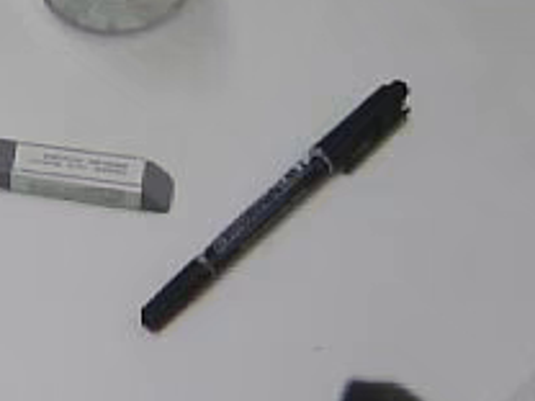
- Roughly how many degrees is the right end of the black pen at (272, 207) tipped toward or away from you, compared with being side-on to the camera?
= 33 degrees away
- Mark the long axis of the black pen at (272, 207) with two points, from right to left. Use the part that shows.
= (410, 88) and (140, 322)
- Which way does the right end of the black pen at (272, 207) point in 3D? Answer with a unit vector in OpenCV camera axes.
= [0.63, -0.56, 0.54]
